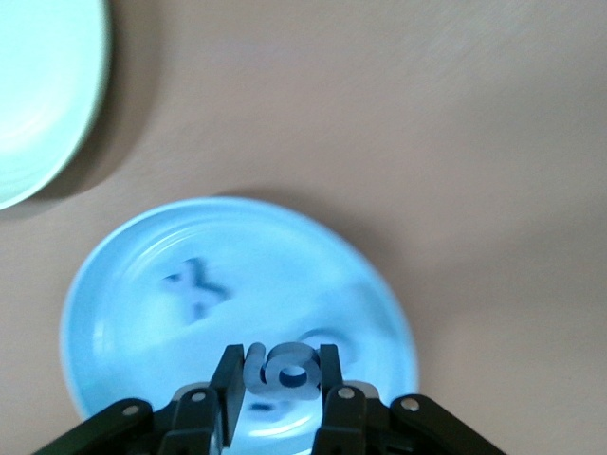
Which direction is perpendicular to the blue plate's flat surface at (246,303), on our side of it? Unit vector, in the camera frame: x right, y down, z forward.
[-0.12, 0.21, -0.97]
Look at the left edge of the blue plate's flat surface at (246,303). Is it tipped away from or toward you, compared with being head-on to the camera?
Away from me.
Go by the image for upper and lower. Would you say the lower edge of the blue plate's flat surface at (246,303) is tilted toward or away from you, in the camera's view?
Away from me.
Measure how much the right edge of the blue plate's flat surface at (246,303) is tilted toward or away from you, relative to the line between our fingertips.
7° toward me.
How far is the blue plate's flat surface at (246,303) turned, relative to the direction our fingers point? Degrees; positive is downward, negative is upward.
6
